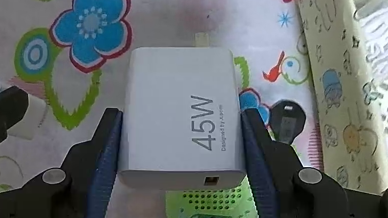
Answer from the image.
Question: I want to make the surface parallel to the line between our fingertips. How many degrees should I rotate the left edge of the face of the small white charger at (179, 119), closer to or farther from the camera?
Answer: 0°.

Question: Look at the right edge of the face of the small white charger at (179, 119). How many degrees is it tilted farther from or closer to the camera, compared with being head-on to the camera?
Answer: 0°.

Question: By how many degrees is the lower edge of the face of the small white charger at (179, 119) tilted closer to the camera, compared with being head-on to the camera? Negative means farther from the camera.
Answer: 19

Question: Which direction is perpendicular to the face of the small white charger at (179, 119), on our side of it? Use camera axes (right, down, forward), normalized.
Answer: (0.04, -0.36, -0.93)

